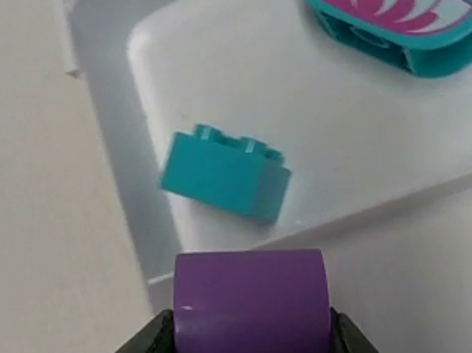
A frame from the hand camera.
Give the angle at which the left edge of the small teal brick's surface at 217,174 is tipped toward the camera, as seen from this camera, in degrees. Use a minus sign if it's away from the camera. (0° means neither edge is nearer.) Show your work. Normal (right, down, forward): [-0.37, -0.14, -0.92]
Result: -24
